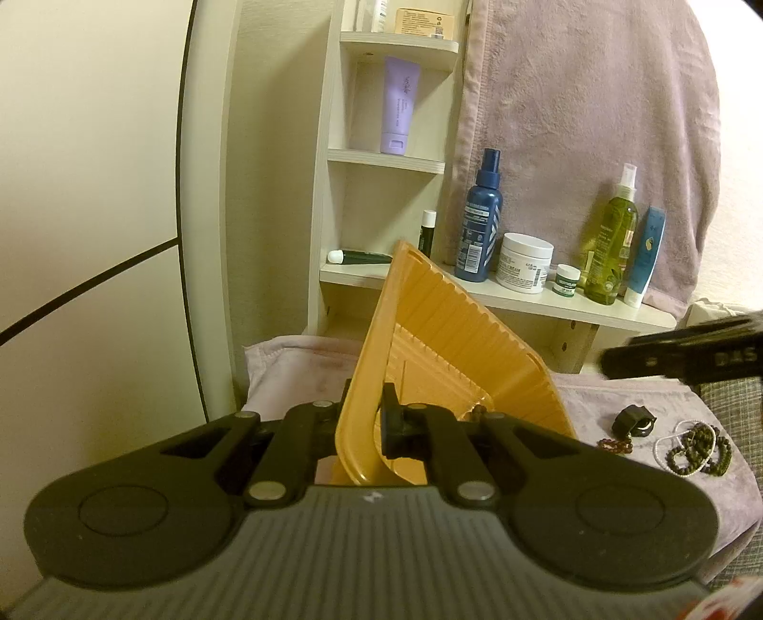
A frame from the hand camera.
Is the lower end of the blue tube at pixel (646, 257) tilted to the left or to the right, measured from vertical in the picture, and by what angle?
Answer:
17 deg to the left
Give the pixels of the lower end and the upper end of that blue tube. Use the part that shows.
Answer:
(629, 305) and (659, 208)
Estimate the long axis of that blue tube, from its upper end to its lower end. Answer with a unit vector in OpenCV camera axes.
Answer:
x=-0.19, y=0.90, z=0.39
